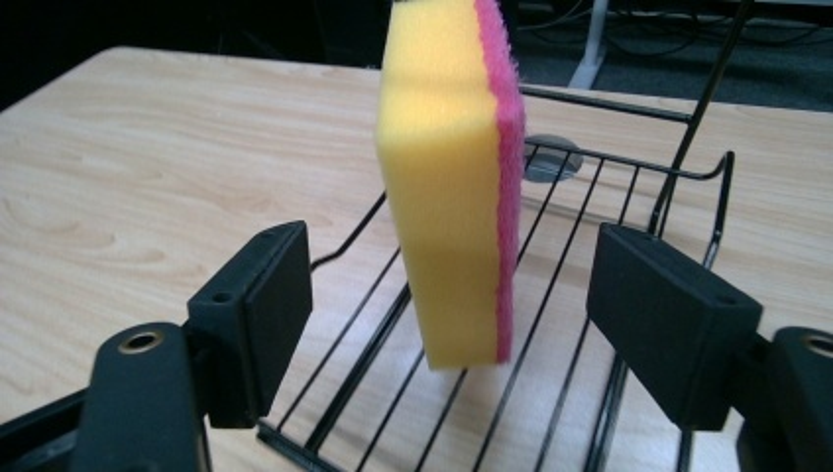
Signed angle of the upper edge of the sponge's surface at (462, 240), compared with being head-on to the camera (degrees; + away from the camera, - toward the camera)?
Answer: -48
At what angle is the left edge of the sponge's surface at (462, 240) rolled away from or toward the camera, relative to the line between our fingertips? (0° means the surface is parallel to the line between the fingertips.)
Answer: Toward the camera by 1 degree.
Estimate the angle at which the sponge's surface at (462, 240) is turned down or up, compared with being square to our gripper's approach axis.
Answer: Down by 29 degrees.
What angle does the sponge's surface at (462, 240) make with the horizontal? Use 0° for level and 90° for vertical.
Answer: 88 degrees.
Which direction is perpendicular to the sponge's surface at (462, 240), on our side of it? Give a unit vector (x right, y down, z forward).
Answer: (0.02, 0.74, -0.68)
